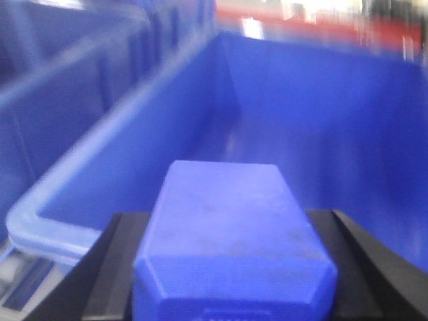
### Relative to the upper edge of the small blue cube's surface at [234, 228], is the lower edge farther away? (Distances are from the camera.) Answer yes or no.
No.

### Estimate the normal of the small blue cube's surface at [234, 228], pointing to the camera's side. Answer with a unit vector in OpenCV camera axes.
[0.04, -0.94, -0.33]

